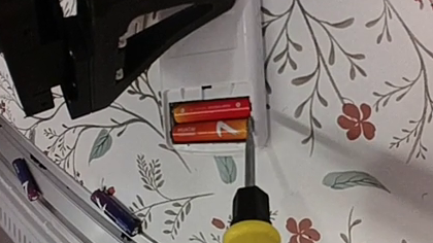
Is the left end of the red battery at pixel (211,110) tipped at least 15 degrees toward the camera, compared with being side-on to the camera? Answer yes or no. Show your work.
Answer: Ends: left (173,114); right (250,107)
Axis, right to left (right, down, forward): x=-0.90, y=0.07, z=0.43
Result: no
